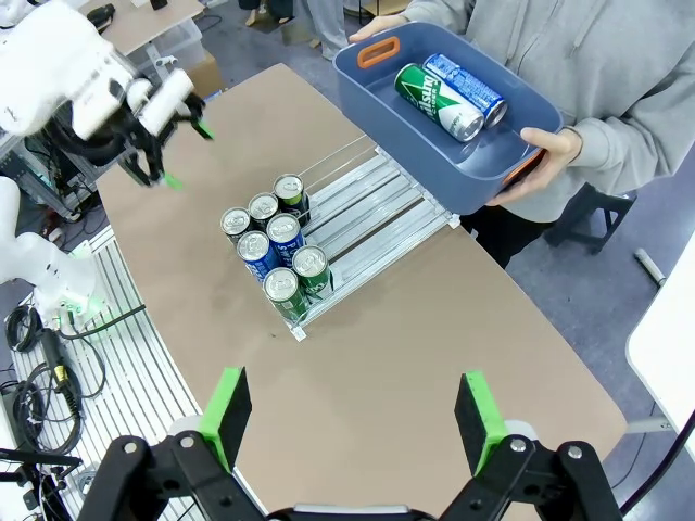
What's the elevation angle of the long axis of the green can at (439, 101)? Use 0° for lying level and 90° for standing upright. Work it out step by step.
Ends: left (398, 72); right (478, 132)
Axis, right to left (right, down, forward): [-0.64, -0.70, 0.32]
Up: [-0.05, -0.40, -0.92]
Result: 1°.
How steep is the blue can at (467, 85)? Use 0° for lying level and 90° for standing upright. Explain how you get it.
Ends: left (427, 57); right (505, 115)
Axis, right to left (right, down, forward): [-0.64, -0.71, 0.29]
Up: [-0.05, -0.40, -0.92]
Result: 3°.
